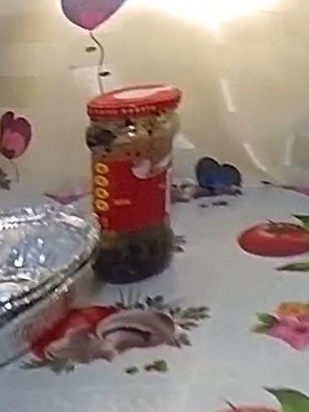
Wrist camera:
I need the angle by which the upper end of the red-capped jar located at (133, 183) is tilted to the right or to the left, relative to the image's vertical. right by 1°
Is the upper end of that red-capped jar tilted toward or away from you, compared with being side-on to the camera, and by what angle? toward by 18°
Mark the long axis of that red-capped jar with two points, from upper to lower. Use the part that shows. (138, 85) and (135, 282)
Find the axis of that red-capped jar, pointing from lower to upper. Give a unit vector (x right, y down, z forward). x=-0.05, y=-0.94, z=-0.34
